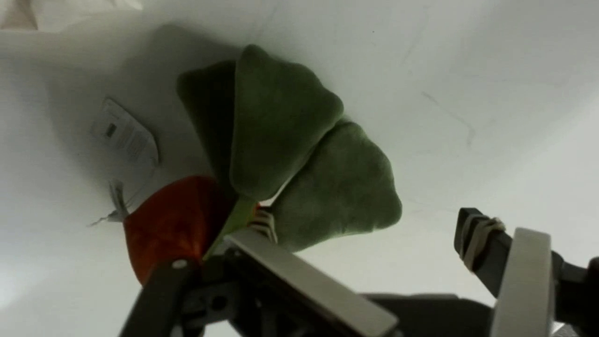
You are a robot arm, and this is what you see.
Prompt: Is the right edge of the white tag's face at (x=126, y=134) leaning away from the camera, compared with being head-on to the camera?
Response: nope

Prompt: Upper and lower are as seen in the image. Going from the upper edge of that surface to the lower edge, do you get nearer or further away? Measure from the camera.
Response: further away

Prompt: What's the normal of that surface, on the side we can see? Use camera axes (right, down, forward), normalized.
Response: (-0.25, 0.29, -0.92)

